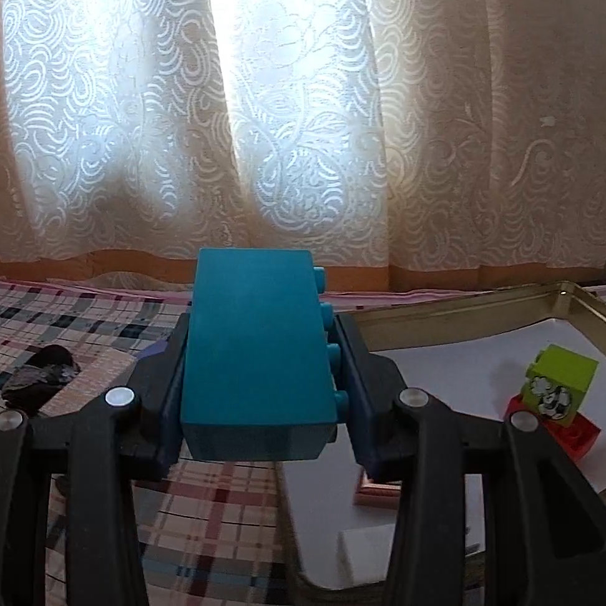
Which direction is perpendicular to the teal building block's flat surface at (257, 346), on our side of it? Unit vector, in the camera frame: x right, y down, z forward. (0.12, -0.63, -0.77)
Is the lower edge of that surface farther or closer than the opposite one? closer
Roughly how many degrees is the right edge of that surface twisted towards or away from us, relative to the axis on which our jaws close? away by 2°
